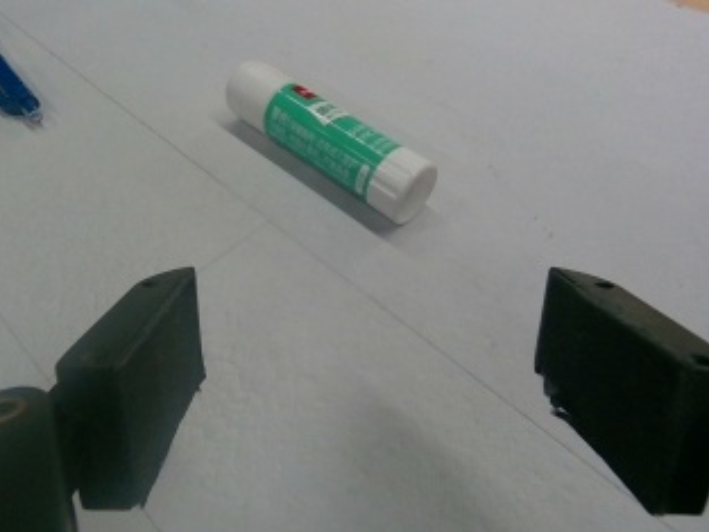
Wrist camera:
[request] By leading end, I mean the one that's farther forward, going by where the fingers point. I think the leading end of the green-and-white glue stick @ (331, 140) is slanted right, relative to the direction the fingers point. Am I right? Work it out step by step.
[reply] Ends: left (232, 74); right (424, 203)
Axis, right to left (right, down, forward): [-0.73, -0.58, 0.35]
Fingers: [-0.06, -0.30, 0.95]
Result: No.
